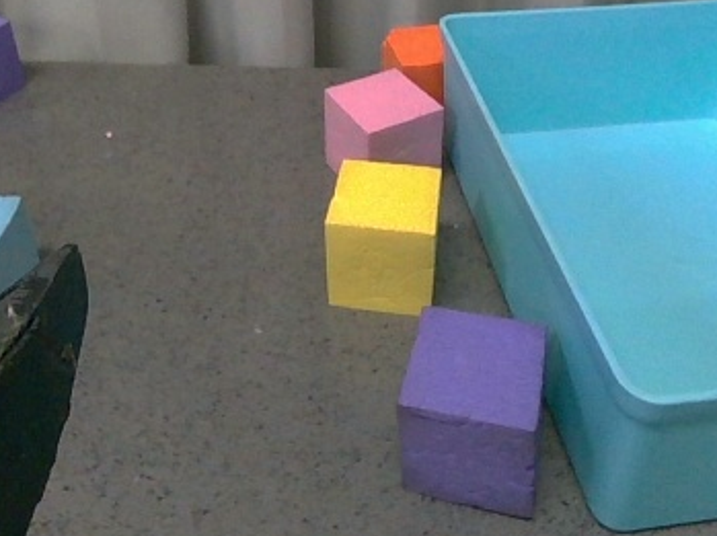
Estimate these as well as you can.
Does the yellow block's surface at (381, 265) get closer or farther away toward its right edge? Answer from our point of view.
closer
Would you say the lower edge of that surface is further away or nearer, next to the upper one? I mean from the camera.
further away
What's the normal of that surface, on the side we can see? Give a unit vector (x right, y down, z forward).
(-0.16, 0.71, -0.68)
